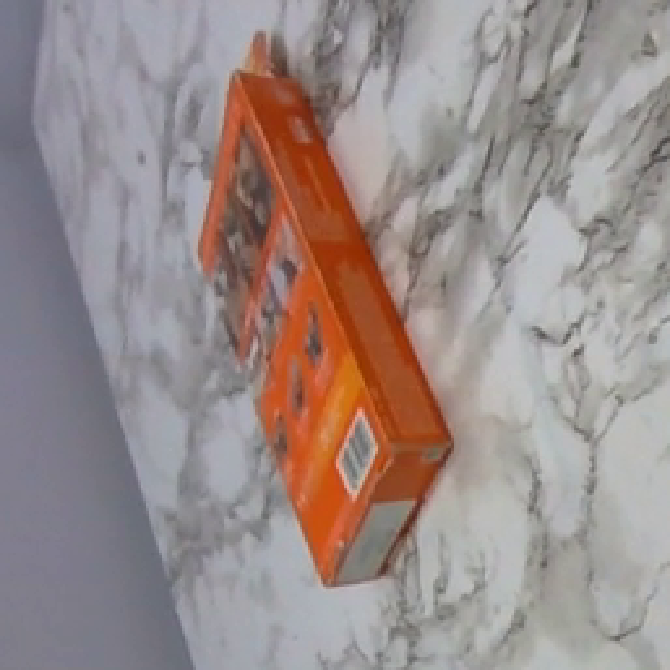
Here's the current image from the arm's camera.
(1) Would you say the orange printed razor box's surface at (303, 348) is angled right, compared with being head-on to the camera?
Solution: Nope.
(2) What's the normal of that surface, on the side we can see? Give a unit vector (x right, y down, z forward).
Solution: x=-0.93, y=0.03, z=-0.37
